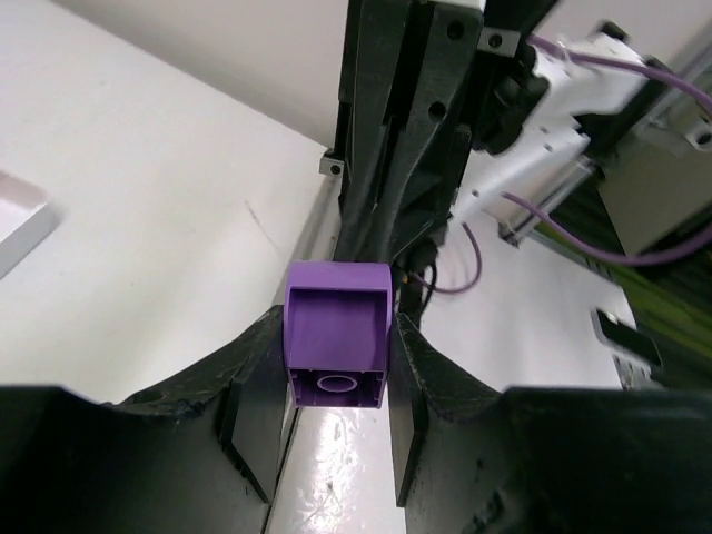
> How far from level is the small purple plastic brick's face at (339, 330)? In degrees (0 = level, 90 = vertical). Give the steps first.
Normal (right, down, forward): x=0.03, y=-0.23, z=-0.97
Up: x=0.43, y=-0.60, z=-0.67
Result: 36°
